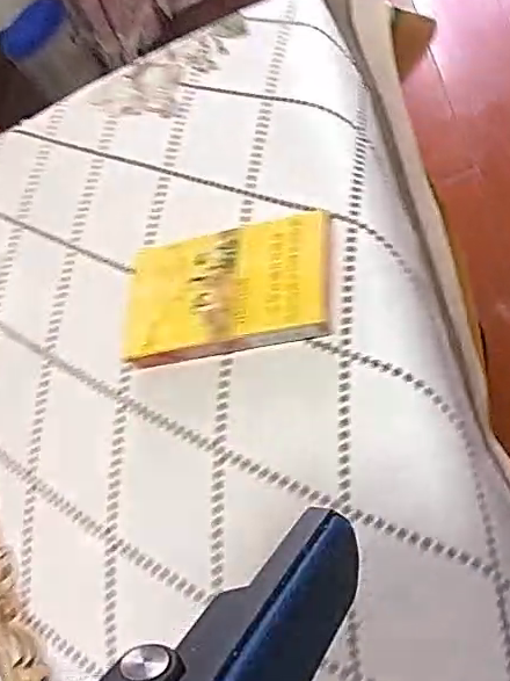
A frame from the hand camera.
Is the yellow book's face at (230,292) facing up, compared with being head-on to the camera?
Yes.
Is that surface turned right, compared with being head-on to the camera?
No.
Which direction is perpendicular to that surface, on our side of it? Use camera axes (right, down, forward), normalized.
(-0.43, -0.39, -0.81)
